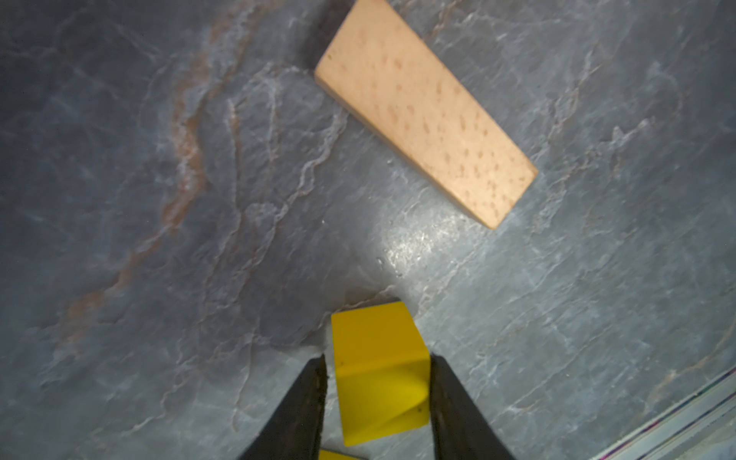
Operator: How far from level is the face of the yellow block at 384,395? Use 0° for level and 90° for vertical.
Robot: 5 degrees.
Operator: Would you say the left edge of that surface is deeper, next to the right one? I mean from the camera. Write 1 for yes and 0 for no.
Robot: 0
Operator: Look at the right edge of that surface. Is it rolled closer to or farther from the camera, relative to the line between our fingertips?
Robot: Farther.
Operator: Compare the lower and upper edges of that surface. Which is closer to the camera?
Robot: Upper.
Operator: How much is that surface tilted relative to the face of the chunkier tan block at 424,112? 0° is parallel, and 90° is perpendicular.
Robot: 5 degrees.
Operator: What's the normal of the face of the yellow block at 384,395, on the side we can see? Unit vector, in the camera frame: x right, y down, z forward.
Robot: x=0.16, y=0.23, z=-0.96
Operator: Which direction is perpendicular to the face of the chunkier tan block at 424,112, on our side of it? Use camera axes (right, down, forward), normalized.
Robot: x=0.18, y=0.31, z=-0.93
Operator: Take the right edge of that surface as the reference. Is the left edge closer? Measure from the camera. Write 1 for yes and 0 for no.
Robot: 1
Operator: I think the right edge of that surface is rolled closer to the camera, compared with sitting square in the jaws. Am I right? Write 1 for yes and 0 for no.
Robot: 0
